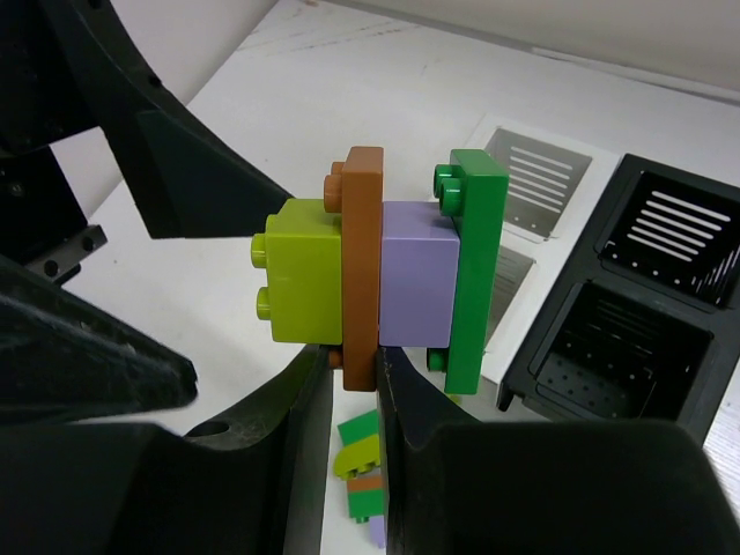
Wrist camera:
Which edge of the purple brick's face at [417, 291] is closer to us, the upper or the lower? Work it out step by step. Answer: Normal (right, down, forward): x=-0.07, y=0.40, z=-0.91
Result: Upper.
